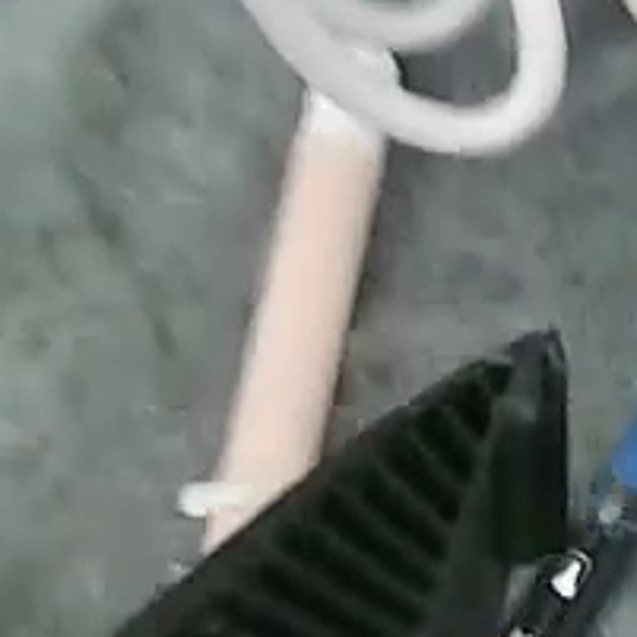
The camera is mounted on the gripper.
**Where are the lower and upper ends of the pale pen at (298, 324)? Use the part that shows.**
(237, 556) and (355, 106)

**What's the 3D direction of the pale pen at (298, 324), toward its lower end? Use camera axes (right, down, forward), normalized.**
x=-0.23, y=0.97, z=-0.07

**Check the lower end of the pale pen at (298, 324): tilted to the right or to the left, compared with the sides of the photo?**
Left.

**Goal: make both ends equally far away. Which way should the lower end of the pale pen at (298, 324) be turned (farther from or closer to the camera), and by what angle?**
Turn it farther from the camera by 4°.

